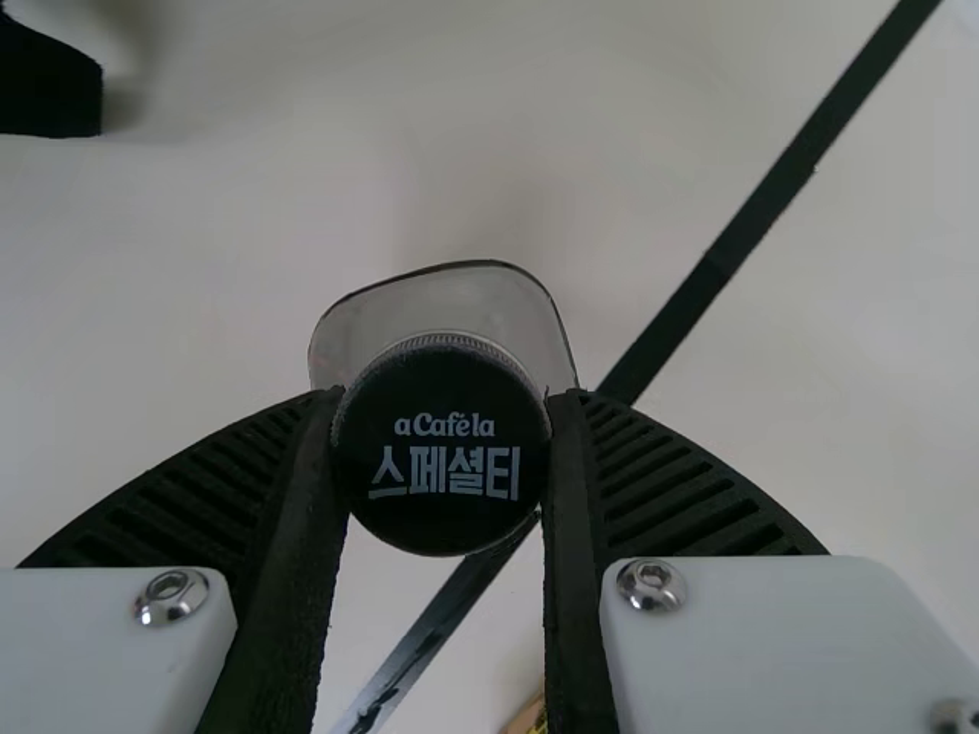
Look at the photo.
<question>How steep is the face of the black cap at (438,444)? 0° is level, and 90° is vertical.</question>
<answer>9°</answer>
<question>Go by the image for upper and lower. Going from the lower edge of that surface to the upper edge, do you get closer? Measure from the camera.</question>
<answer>yes</answer>
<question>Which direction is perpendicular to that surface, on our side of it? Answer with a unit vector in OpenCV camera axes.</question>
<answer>x=-0.01, y=0.12, z=-0.99</answer>
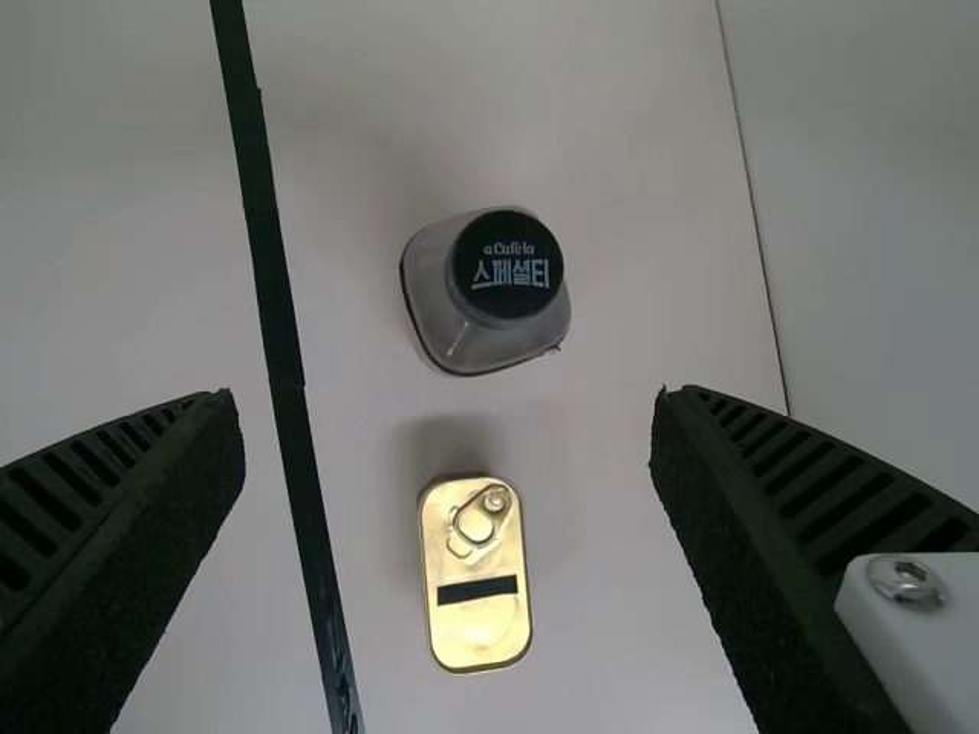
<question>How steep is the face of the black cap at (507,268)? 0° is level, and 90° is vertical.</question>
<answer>1°</answer>
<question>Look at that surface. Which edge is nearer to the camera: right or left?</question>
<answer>left</answer>
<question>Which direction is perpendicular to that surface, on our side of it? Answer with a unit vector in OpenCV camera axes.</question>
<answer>x=0.14, y=-0.04, z=-0.99</answer>
